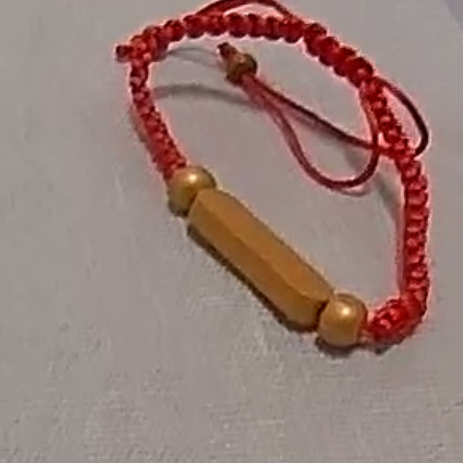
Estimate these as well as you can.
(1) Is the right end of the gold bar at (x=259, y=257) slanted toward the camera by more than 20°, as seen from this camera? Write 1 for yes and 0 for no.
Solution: 1
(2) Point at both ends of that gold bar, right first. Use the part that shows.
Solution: (x=323, y=317) and (x=195, y=199)
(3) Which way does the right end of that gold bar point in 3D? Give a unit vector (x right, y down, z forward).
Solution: (0.63, 0.58, -0.51)
